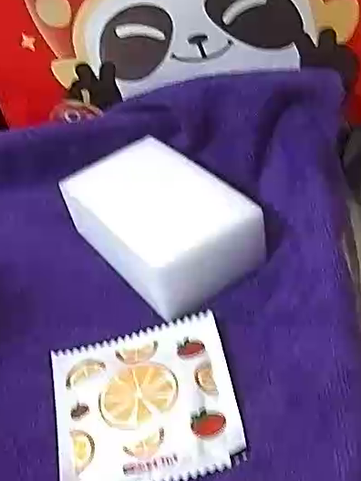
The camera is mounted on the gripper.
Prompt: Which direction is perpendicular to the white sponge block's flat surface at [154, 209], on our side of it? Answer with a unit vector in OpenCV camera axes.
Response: [-0.18, -0.72, -0.68]

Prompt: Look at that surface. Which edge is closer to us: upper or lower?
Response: lower

